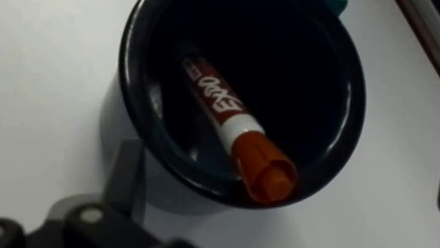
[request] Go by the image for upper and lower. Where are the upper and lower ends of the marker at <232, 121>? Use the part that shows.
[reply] <180, 45> and <285, 199>
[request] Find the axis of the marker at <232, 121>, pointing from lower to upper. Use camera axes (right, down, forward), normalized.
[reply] x=-0.35, y=-0.53, z=0.77
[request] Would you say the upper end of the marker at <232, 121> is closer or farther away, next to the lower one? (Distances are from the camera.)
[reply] Farther away
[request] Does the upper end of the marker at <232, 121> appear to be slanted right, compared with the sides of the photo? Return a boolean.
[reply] False
